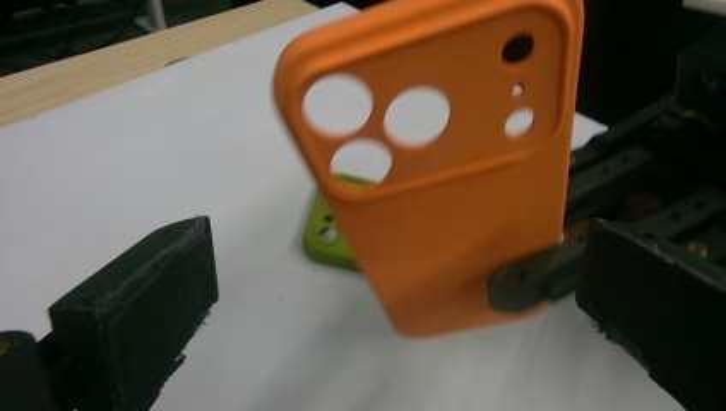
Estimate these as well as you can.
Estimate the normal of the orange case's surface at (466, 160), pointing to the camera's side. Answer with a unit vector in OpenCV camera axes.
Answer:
x=0.07, y=0.61, z=-0.79
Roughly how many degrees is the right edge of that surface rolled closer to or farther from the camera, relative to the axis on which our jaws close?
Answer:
farther by 4°
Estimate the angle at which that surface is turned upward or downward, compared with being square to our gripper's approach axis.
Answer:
down by 20°
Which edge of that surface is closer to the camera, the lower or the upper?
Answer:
upper
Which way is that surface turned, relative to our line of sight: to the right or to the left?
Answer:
right
